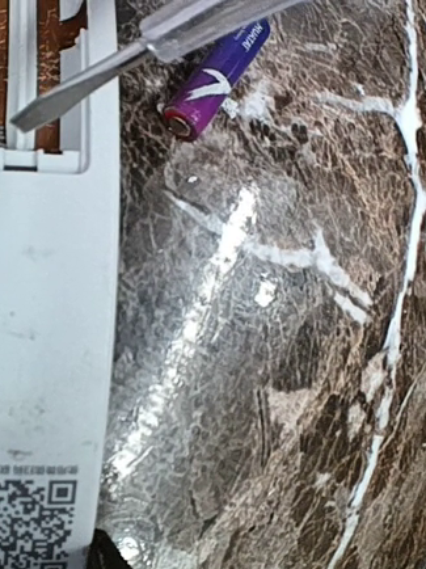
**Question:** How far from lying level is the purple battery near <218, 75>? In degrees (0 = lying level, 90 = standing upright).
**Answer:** 1 degree

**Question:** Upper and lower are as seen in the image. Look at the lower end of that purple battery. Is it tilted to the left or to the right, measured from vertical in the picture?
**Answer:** To the left

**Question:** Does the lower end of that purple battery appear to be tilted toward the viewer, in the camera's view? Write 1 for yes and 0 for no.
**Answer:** 1

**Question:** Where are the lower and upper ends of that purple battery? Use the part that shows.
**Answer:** <173, 132> and <262, 18>

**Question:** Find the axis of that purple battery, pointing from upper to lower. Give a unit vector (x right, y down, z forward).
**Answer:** (-0.58, 0.77, -0.28)

